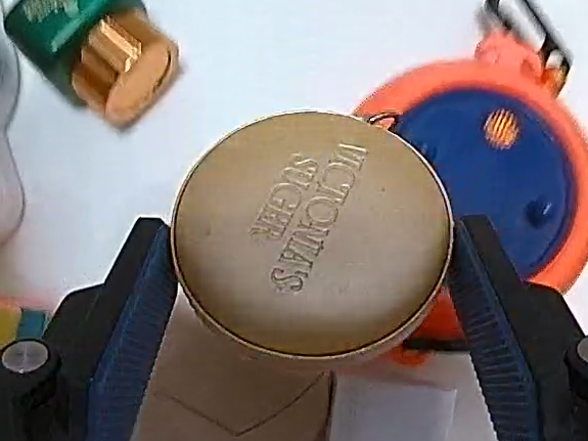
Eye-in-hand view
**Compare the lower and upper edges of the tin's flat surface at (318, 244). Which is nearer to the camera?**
The lower edge

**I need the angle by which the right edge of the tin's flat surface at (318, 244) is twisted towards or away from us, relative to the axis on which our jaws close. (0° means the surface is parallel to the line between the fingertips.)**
0 degrees

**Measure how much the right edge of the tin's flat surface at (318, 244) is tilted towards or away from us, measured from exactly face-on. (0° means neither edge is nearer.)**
0 degrees

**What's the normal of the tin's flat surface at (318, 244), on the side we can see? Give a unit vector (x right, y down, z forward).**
[-0.03, -0.36, -0.93]

